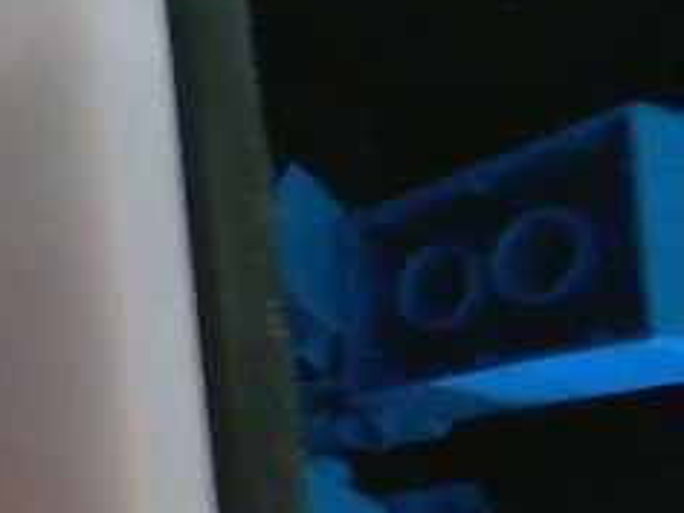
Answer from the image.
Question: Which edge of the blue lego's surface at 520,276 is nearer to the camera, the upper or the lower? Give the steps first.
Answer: Normal (right, down, forward): (-0.71, -0.23, -0.67)
Result: lower

